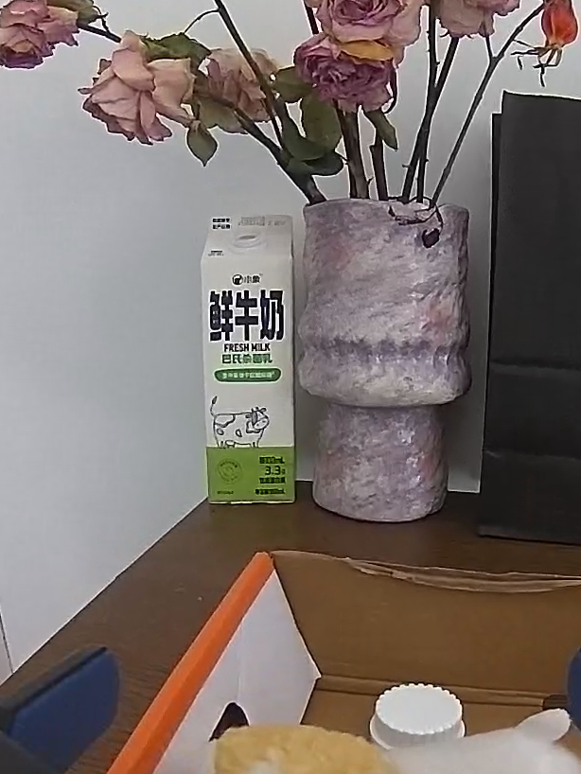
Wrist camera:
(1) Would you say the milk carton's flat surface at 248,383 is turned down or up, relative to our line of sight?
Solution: Down
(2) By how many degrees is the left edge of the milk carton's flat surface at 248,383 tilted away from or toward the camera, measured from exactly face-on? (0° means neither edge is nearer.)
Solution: 6 degrees away
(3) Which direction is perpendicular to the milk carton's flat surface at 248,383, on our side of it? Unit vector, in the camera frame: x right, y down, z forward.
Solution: x=-0.04, y=0.16, z=-0.99
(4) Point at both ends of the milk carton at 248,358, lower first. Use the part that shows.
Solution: 248,502 and 250,215
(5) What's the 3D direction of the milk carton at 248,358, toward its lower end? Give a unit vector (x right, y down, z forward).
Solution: x=-0.01, y=0.99, z=0.16
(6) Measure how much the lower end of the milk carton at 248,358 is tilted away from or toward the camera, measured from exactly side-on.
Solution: 7 degrees away
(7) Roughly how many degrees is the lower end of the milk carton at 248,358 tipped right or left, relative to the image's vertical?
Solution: 0 degrees
